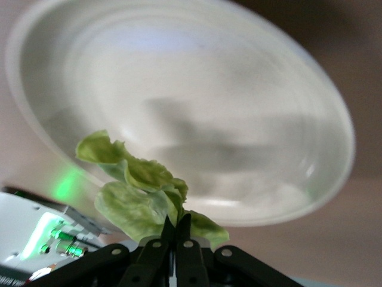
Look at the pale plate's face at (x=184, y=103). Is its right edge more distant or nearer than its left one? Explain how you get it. Normal (right, down, forward): x=-0.27, y=0.76, z=-0.59
Result: nearer
